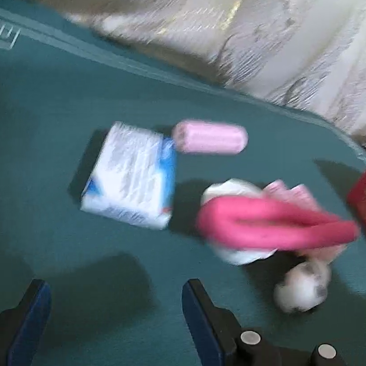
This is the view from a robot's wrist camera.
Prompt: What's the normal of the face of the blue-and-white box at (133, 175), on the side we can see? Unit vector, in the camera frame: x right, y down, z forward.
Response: (0.37, -0.66, -0.65)

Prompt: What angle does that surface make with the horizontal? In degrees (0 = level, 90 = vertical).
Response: 4°.

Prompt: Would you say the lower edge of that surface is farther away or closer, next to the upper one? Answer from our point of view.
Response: Closer.

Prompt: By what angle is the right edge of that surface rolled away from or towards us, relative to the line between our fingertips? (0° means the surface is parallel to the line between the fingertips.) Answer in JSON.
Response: {"direction": "away", "degrees": 10}

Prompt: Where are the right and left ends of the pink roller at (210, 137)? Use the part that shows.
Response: (247, 140) and (172, 136)

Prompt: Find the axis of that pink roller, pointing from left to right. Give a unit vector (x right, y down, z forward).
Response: (0.86, -0.05, 0.51)

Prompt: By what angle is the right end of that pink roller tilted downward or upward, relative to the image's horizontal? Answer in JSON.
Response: {"direction": "down", "degrees": 3}

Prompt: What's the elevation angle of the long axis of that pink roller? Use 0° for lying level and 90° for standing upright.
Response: 1°.

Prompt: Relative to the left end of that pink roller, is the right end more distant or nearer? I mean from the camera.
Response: More distant.

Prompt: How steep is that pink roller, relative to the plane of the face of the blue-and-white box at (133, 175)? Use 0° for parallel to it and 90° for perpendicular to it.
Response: 1°.

